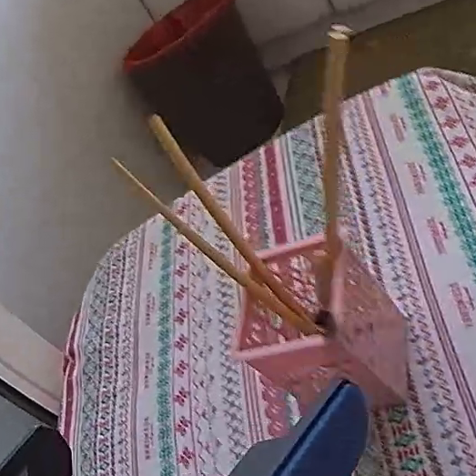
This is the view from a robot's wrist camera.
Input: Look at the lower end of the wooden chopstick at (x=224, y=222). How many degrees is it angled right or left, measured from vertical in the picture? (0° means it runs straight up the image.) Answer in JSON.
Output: {"direction": "right", "degrees": 37}
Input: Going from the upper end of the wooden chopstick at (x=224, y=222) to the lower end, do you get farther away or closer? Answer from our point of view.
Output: closer
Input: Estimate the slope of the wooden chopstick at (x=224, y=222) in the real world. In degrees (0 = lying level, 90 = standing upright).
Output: 47°
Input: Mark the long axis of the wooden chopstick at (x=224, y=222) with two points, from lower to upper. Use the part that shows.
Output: (x=306, y=322) and (x=151, y=116)
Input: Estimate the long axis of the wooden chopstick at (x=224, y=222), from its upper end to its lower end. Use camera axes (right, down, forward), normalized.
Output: x=0.64, y=0.76, z=-0.13
